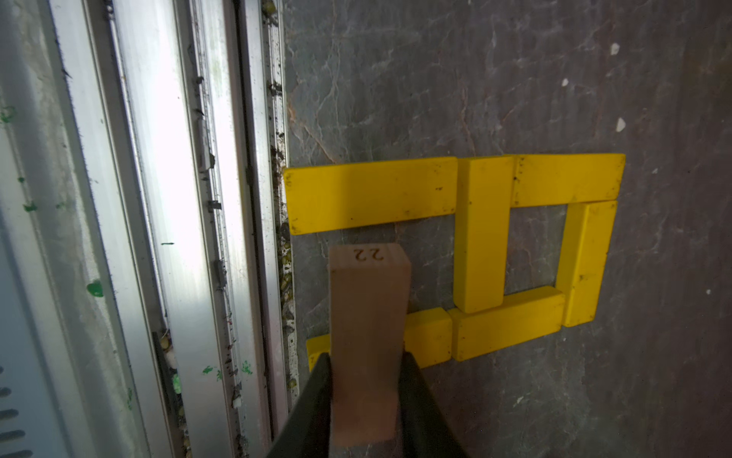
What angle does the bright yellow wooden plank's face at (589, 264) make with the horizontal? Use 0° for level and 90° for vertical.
1 degree

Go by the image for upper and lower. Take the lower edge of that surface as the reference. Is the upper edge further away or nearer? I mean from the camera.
nearer

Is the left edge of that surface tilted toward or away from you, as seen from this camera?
toward

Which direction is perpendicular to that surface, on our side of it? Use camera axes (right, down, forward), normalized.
(0.28, 0.24, -0.93)

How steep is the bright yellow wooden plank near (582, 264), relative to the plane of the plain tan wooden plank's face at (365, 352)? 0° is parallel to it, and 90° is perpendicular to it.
4 degrees

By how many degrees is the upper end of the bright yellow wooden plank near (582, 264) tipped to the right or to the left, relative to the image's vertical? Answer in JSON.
{"direction": "right", "degrees": 6}

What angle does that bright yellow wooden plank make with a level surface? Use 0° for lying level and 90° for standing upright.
2 degrees

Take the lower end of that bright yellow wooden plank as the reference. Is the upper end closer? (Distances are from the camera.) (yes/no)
yes

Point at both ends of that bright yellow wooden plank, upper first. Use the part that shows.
(589, 199) and (575, 329)

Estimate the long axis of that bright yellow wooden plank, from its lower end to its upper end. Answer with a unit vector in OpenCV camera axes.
(-0.09, -0.96, -0.25)

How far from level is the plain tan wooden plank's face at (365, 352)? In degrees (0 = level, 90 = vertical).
10 degrees

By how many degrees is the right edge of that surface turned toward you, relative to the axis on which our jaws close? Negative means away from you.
-8

